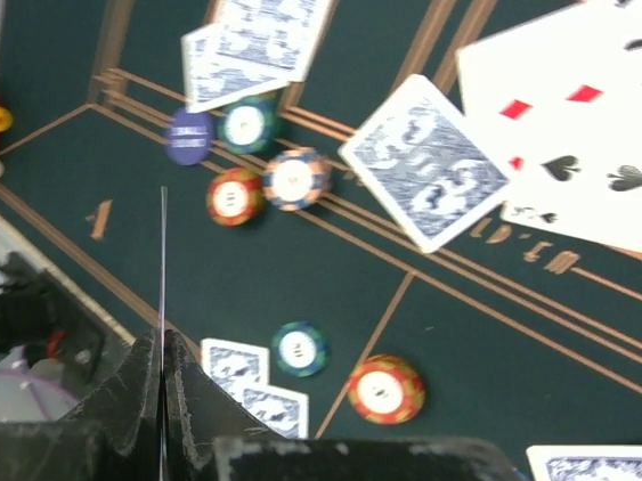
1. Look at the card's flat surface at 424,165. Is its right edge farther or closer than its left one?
closer
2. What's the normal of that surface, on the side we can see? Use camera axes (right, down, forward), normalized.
(-0.45, 0.05, -0.89)
